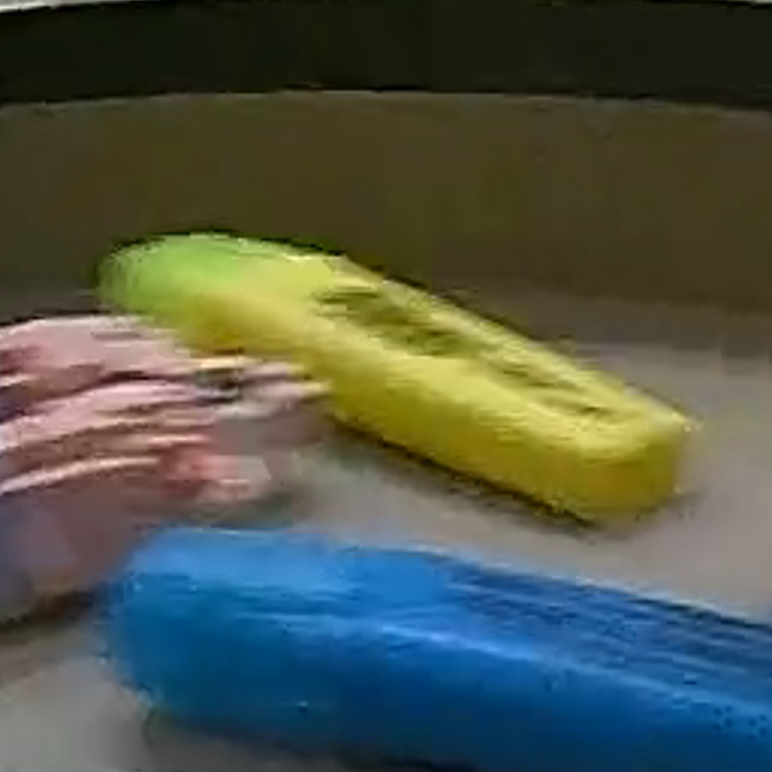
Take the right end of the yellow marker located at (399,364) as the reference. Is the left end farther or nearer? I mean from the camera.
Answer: Farther.
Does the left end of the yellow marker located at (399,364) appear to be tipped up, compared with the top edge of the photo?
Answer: Yes.
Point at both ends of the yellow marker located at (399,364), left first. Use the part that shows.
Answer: (112,241) and (680,503)
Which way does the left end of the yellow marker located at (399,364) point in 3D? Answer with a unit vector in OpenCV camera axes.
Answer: x=-0.69, y=-0.35, z=0.64
